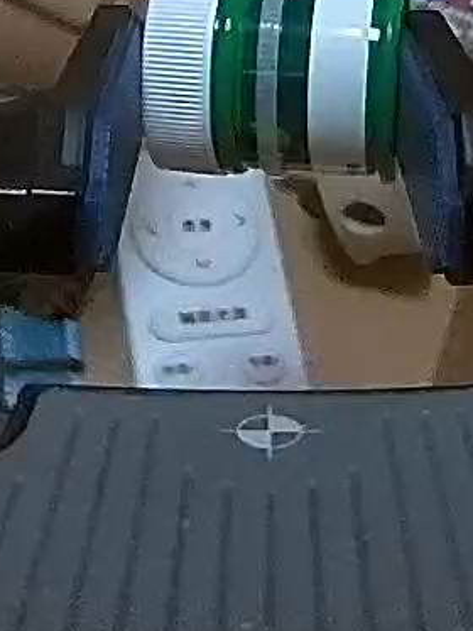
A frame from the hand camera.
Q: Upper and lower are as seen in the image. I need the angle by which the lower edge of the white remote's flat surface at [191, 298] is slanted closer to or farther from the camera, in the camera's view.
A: closer to the camera by 19 degrees
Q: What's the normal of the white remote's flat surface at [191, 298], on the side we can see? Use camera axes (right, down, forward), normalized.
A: x=0.02, y=-0.31, z=-0.95
